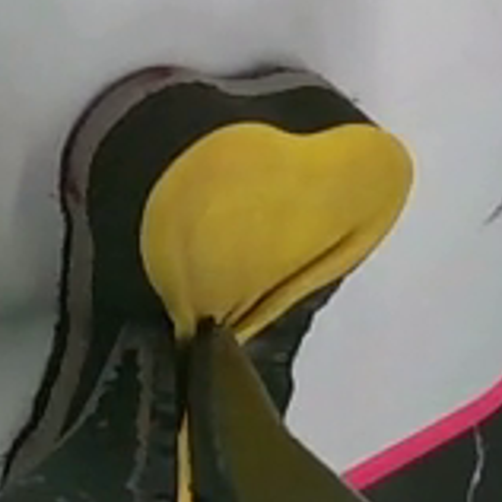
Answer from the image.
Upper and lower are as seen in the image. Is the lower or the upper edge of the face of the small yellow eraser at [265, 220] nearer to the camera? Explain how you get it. Normal (right, down, forward): x=0.53, y=0.34, z=-0.77
Result: upper
